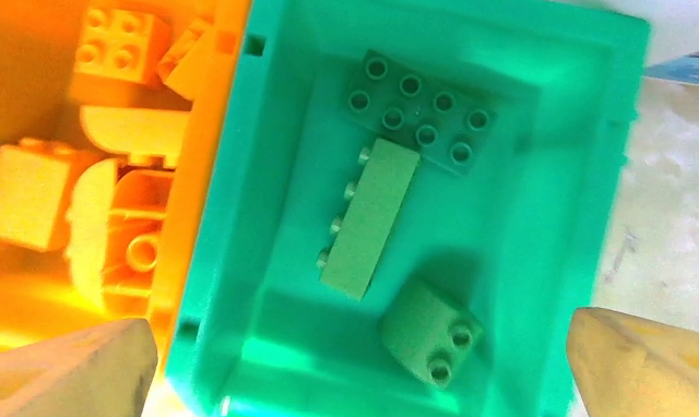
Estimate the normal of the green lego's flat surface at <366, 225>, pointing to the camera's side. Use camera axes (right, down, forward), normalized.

(-0.09, 0.06, -0.99)

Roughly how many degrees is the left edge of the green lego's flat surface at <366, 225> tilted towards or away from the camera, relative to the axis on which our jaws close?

Away by 4 deg.

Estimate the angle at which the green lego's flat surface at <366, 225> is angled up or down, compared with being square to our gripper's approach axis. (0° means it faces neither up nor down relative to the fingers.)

Up by 27 deg.

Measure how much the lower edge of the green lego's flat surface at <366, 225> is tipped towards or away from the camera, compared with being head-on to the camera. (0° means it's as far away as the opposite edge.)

Away by 6 deg.

